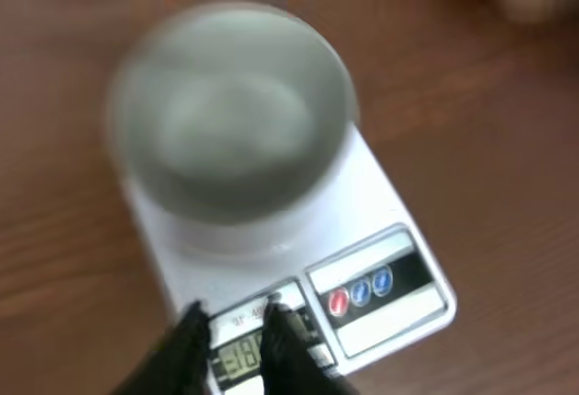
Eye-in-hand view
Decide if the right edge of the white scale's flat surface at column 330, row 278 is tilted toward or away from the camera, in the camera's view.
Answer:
Away.
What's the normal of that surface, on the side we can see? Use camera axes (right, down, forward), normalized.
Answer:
[0.09, -0.17, -0.98]
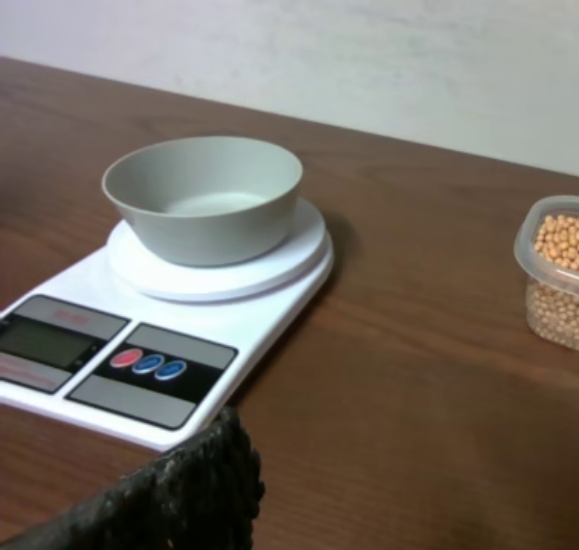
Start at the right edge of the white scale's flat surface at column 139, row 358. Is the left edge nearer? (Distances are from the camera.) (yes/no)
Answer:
No.
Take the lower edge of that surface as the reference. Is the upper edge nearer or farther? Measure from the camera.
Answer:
Farther.
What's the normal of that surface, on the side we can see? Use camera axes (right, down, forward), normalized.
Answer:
[-0.15, -0.73, -0.66]
